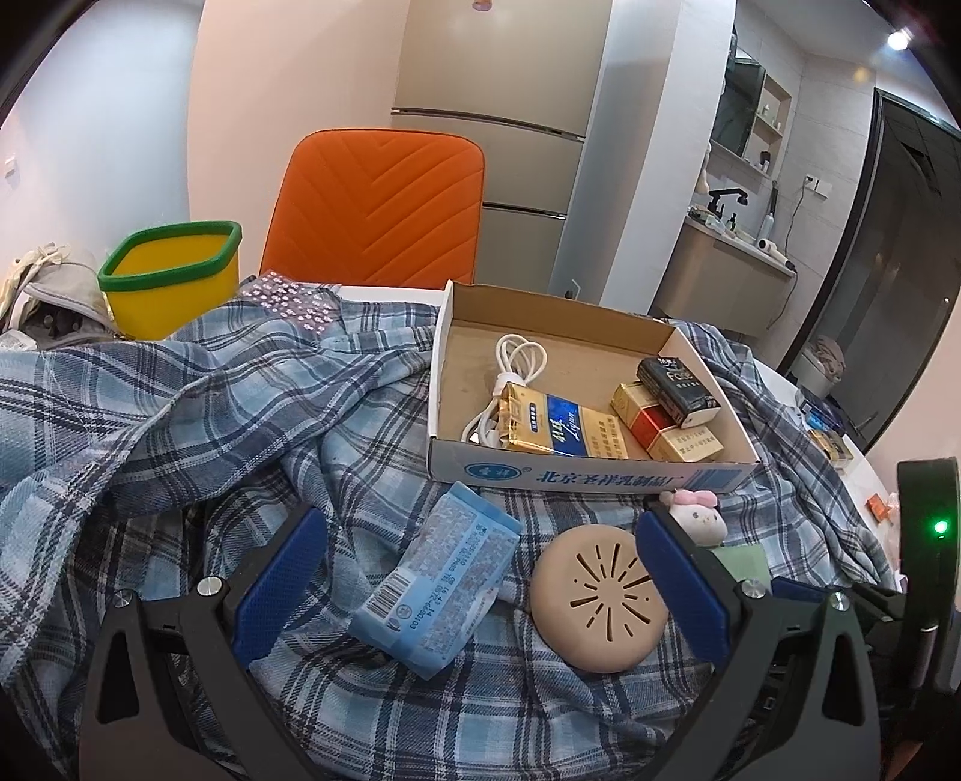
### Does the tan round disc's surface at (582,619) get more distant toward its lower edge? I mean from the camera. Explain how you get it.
Normal (right, down, forward): [0.28, -0.71, -0.65]
Result: No

